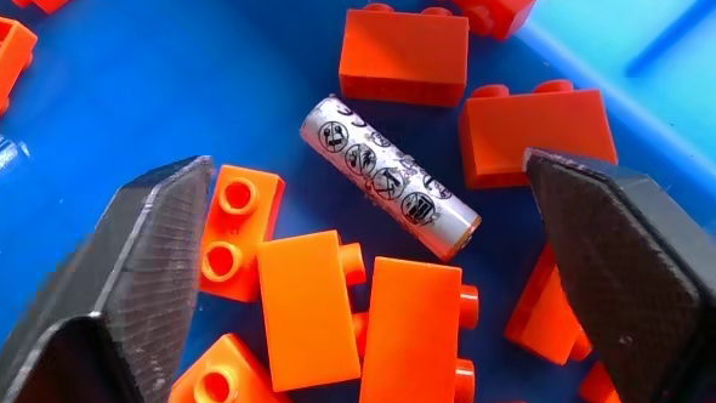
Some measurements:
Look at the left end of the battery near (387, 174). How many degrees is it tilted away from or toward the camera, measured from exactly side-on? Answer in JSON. {"direction": "away", "degrees": 8}
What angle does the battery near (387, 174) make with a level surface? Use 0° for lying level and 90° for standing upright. 2 deg.
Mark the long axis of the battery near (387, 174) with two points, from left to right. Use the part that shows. (312, 110) and (466, 242)
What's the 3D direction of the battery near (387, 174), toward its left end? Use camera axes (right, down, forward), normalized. [-0.74, -0.66, 0.14]
